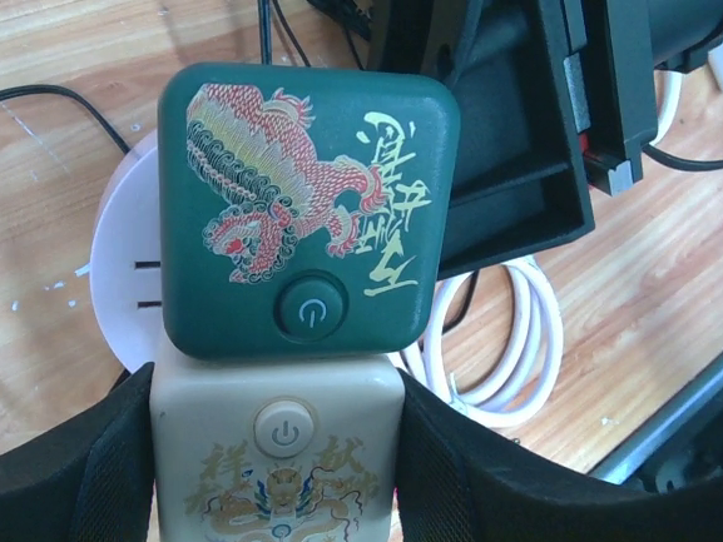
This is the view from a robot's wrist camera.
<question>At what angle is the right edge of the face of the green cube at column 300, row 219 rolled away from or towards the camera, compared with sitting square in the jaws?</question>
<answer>6° away from the camera</answer>
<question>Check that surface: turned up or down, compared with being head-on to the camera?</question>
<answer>Down</answer>
